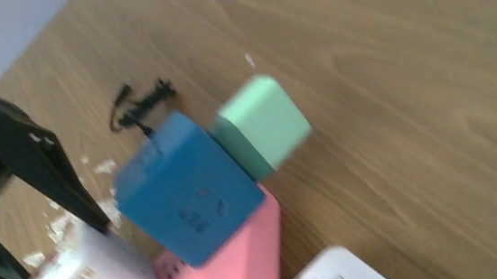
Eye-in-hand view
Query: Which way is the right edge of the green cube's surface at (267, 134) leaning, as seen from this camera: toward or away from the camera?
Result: Away from the camera.
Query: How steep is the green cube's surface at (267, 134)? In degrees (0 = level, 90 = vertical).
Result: 62 deg.
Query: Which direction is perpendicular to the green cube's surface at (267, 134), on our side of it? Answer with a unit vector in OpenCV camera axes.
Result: (0.38, 0.11, -0.92)
